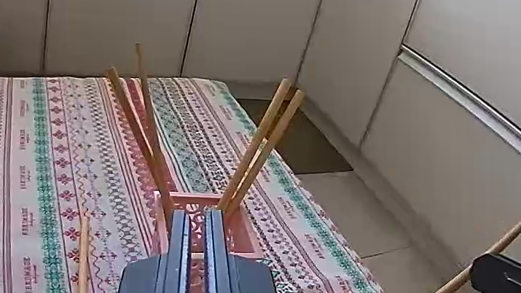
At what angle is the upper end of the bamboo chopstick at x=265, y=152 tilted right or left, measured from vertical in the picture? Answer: 31° right.
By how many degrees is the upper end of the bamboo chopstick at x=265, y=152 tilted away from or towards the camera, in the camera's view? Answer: 8° away.
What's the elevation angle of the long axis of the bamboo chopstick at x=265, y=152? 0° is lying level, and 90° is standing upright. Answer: 49°.
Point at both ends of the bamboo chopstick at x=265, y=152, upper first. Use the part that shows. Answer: x=302, y=90 and x=227, y=212
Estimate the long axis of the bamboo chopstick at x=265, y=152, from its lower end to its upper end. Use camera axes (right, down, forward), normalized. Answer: (0.52, -0.84, 0.15)
